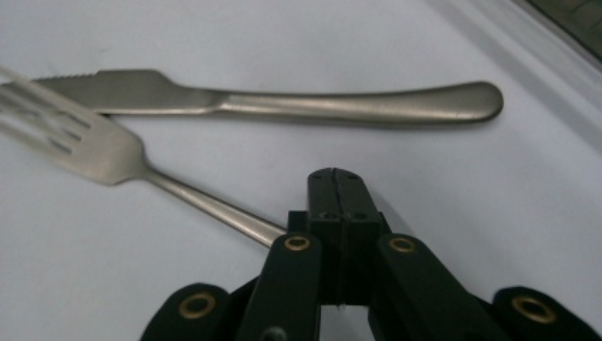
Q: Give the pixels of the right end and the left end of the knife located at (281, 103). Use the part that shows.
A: (500, 115) and (37, 91)
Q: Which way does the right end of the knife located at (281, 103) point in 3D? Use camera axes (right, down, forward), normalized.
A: (1.00, 0.06, -0.04)
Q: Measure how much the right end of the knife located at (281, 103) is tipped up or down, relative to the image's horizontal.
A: Down by 3 deg.
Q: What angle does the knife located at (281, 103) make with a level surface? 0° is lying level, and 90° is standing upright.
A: 0 deg.
